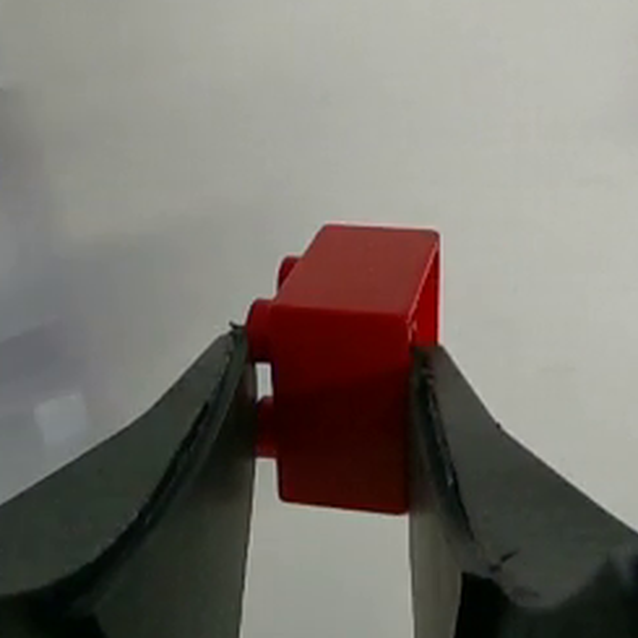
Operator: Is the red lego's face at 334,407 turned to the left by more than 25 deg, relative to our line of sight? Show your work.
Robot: Normal (right, down, forward): (-0.21, 0.45, -0.87)
Result: no
